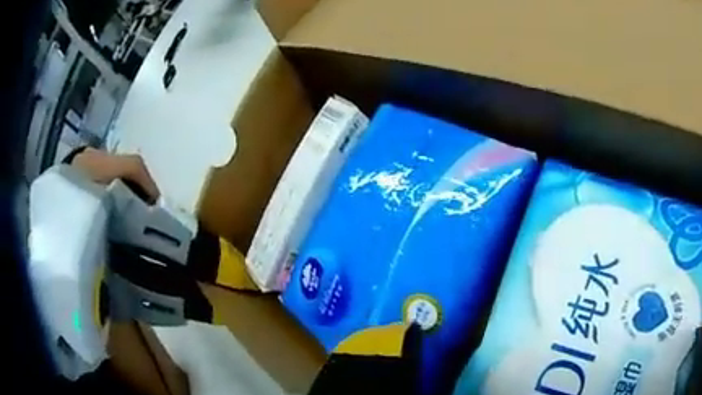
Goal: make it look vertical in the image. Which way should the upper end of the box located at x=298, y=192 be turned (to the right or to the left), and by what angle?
Turn it 26 degrees left.
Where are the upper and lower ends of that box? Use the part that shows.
x=350, y=102 and x=259, y=287
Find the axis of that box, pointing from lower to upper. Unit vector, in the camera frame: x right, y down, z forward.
x=0.49, y=-0.87, z=-0.04
